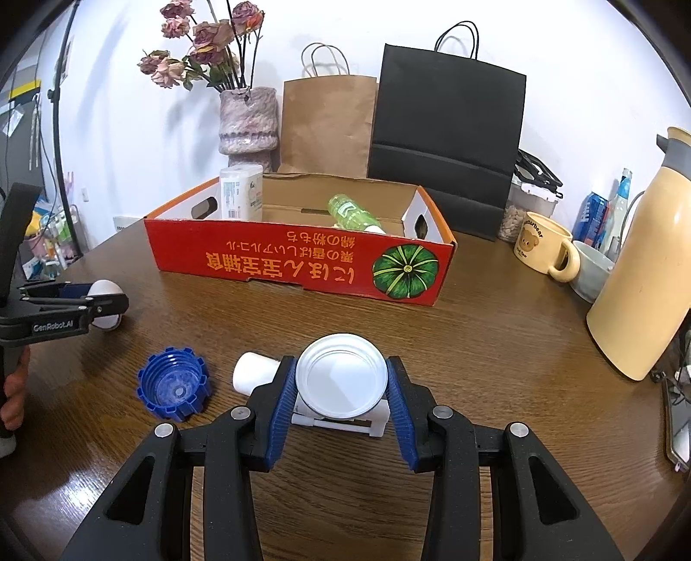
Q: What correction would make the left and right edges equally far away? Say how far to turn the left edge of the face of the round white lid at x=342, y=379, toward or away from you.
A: Turn it toward me by 4 deg
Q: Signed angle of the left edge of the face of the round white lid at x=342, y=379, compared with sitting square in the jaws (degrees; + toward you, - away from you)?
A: -4
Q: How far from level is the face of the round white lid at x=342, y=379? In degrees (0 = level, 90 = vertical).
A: 20 deg
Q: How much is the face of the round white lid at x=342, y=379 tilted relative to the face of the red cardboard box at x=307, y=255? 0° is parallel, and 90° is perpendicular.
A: 74 deg
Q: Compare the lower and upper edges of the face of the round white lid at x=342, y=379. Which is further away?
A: Upper
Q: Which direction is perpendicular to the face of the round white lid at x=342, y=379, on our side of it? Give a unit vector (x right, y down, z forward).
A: (-0.06, -0.60, -0.80)
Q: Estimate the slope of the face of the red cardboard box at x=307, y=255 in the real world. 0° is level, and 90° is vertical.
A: 87 deg
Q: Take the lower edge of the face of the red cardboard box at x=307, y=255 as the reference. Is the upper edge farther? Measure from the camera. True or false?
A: False
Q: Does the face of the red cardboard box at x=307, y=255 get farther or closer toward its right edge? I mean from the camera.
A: Closer
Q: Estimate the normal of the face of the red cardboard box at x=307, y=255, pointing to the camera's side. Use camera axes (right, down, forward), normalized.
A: (-0.11, 0.59, -0.80)
